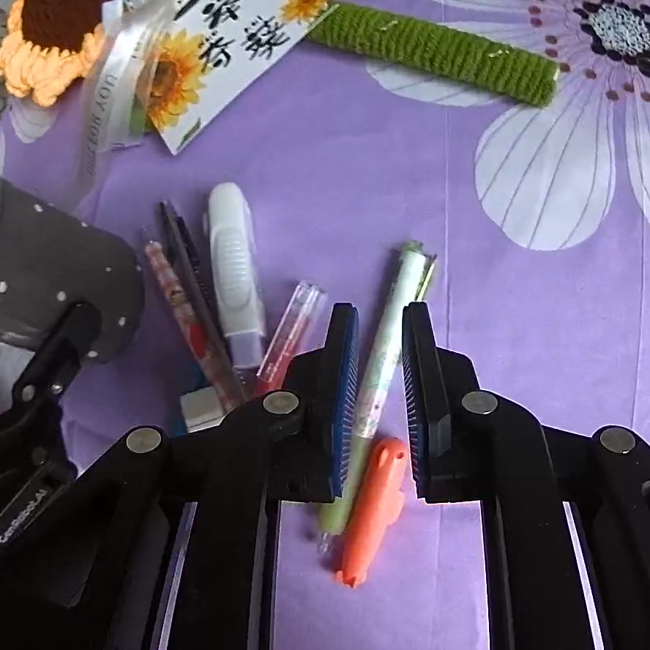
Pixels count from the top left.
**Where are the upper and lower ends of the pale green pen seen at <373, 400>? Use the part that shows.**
<415, 241> and <326, 554>

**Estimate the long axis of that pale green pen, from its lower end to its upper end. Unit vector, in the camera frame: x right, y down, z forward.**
(0.29, -0.96, 0.07)

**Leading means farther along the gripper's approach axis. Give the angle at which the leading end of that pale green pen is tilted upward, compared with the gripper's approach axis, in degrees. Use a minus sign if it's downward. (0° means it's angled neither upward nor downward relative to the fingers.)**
53

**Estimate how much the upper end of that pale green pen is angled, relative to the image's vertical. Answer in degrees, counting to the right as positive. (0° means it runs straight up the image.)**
16

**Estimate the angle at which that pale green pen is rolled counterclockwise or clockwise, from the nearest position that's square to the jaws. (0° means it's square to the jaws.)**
18° clockwise

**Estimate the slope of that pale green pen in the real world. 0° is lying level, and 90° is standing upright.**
3°

